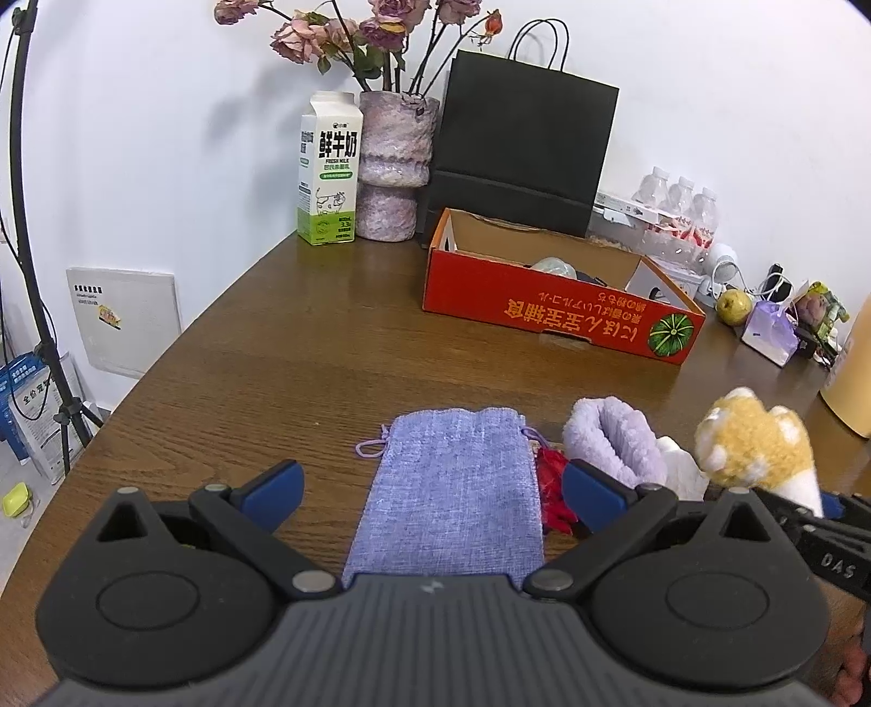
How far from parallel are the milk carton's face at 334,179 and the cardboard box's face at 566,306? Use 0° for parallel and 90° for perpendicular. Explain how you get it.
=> Normal (right, down, forward): (0.57, 0.50, -0.65)
Other normal: (-0.11, 0.55, -0.83)
Result: 41°.
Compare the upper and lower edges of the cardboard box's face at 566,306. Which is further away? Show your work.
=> Normal (right, down, forward): (-0.11, 0.55, -0.83)
Result: Lower.
